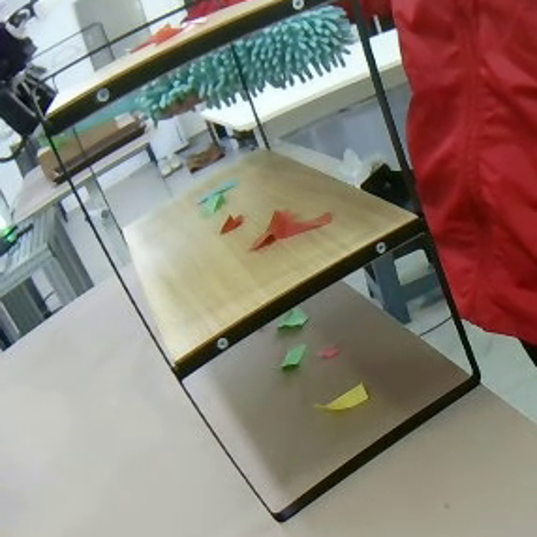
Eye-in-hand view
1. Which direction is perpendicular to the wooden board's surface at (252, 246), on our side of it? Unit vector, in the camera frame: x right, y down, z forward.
(-0.41, -0.83, -0.38)
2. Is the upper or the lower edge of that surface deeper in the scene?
upper
